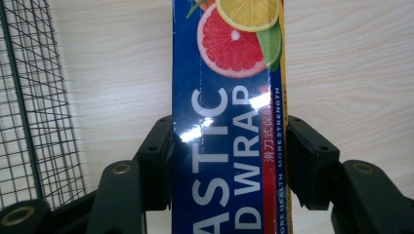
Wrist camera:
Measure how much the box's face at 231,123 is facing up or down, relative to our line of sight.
up by 4 deg
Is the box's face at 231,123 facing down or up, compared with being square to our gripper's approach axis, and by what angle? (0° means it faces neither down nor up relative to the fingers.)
up by 23 deg
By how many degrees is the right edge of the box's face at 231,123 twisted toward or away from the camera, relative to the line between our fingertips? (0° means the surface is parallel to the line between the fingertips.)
toward by 1 deg
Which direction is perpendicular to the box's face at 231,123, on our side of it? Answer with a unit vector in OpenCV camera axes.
[-0.02, -0.10, -0.99]
